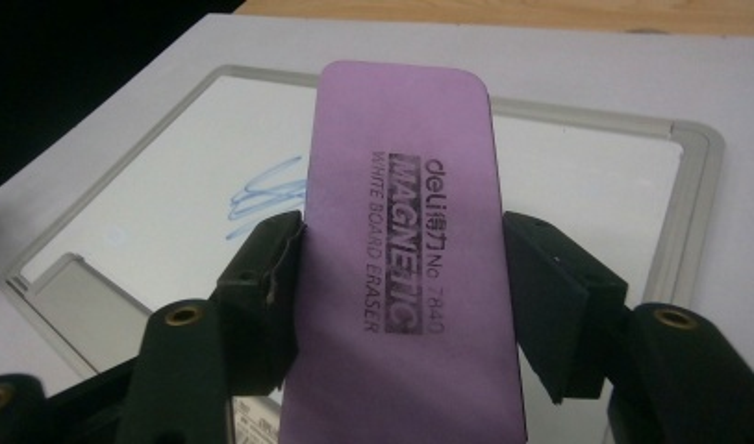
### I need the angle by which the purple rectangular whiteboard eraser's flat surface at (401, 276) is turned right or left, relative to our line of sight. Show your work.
Normal (right, down, forward): [0.04, -0.38, -0.92]
Result: 6 degrees right.

